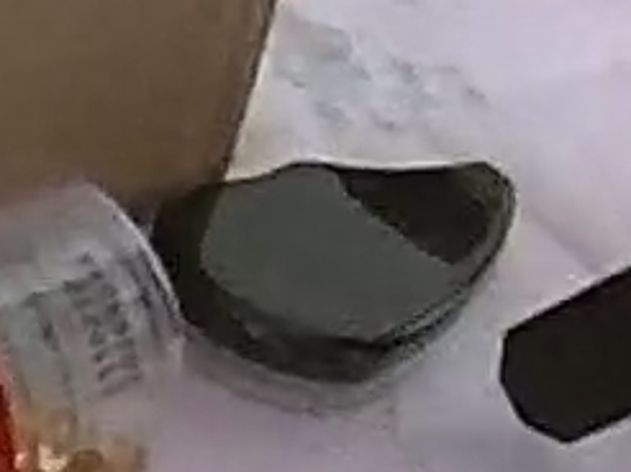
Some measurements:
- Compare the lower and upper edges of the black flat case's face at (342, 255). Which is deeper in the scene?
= the upper edge
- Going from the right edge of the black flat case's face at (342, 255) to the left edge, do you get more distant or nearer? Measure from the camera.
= nearer
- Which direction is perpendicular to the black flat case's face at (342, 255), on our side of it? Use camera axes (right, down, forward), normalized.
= (0.37, -0.76, -0.53)
